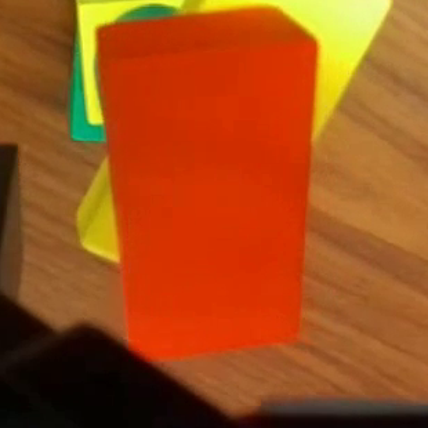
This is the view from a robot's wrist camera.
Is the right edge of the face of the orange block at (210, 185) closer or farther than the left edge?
Farther

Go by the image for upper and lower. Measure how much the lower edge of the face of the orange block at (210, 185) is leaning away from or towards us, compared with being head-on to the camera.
Away from us by 32 deg

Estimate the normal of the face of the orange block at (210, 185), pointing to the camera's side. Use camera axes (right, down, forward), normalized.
(0.20, 0.55, -0.81)

